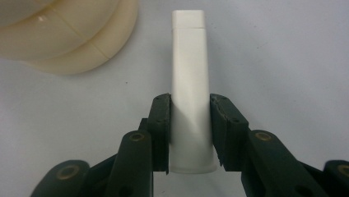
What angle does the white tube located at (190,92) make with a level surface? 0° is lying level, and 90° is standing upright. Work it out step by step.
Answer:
Ends: upper (188,10); lower (191,173)
Axis, lower to upper (right, down, forward): x=-0.01, y=-0.99, z=0.12
Up: x=-0.04, y=-0.07, z=-1.00
Result: 2°.
